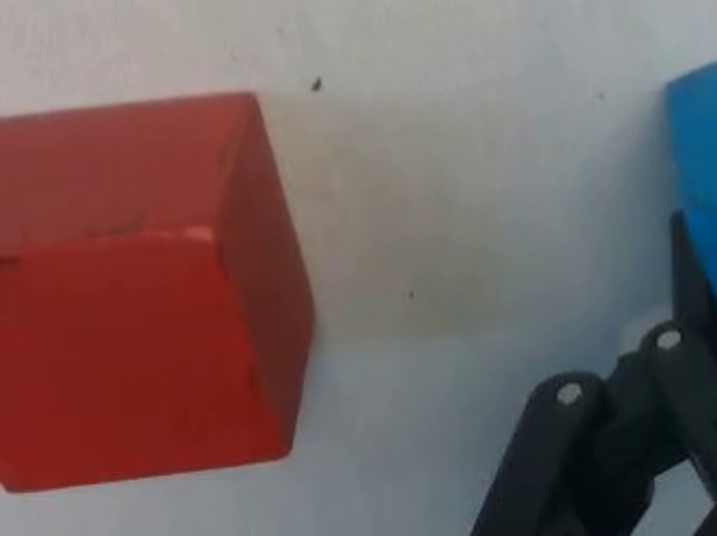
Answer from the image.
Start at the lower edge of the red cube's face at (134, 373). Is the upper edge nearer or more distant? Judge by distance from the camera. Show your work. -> Normal (right, down, forward): (-0.05, 0.54, -0.84)
Result: nearer
